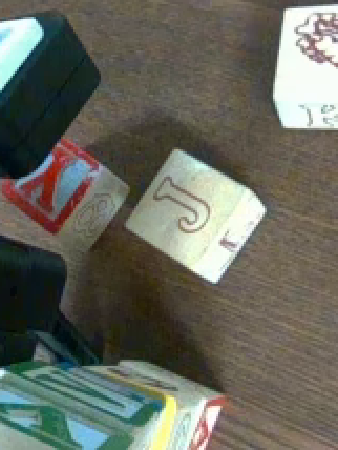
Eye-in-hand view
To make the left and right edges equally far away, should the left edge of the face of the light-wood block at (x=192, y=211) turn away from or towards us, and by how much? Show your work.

Normal (right, down, forward): (-0.28, -0.19, -0.94)
Result: turn it 15° towards us

